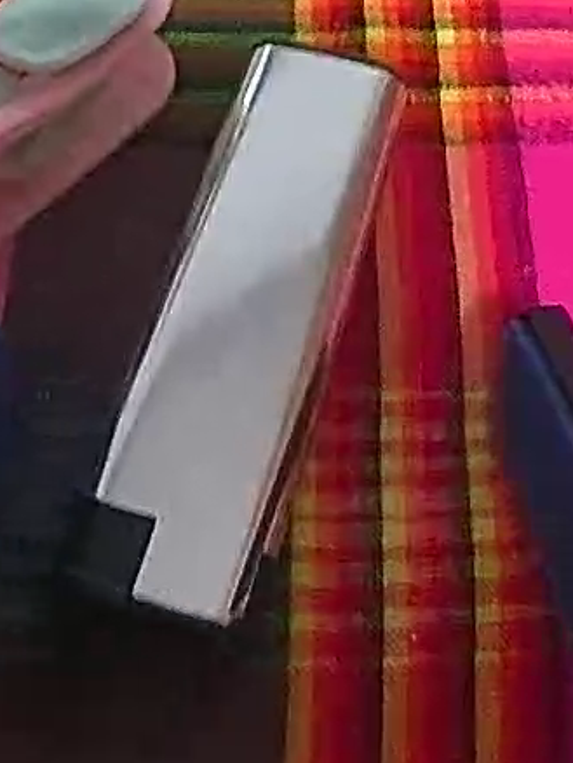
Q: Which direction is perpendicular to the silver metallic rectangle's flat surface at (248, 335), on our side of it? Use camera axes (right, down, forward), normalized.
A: [0.02, -0.32, -0.95]
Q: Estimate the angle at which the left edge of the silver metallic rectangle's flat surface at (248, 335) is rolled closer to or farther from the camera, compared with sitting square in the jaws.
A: 1 degree farther
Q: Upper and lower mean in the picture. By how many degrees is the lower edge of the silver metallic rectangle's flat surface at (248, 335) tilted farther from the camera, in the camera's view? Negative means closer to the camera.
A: -21
